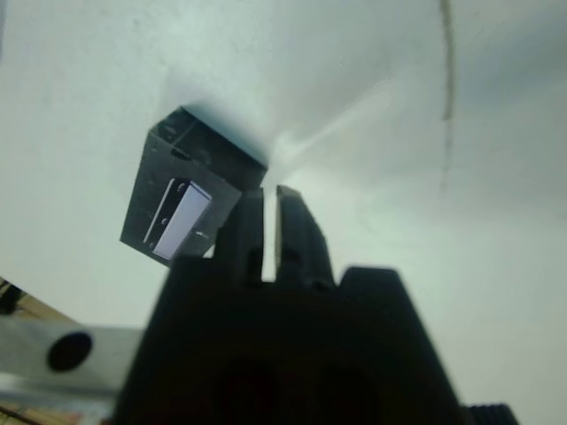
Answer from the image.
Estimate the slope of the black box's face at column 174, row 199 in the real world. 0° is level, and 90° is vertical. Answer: 2 degrees
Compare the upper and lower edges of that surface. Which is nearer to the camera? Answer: upper
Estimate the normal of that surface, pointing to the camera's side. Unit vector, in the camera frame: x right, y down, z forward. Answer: [-0.21, 0.69, -0.70]
